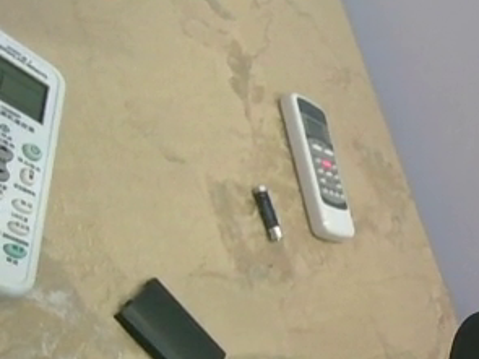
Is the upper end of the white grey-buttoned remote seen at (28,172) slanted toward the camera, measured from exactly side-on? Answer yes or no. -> No
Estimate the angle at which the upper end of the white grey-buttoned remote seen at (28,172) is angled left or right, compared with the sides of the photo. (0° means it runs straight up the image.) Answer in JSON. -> {"direction": "right", "degrees": 6}
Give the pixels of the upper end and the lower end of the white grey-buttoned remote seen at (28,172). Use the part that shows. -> (42,44) and (14,295)
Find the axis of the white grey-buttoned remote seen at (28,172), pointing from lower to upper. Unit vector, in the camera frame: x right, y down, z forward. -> [0.00, -0.82, 0.57]
